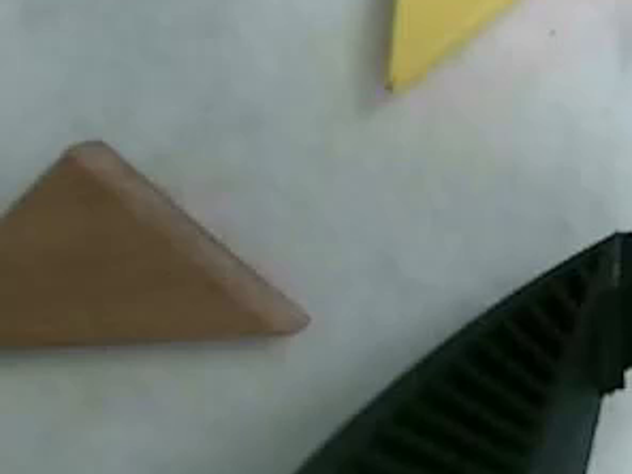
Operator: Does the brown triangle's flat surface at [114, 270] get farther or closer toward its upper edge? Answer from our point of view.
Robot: closer
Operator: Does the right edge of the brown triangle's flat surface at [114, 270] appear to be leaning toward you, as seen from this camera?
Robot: yes
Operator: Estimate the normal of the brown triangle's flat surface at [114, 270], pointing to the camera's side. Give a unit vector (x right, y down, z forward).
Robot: x=-0.25, y=0.17, z=-0.95
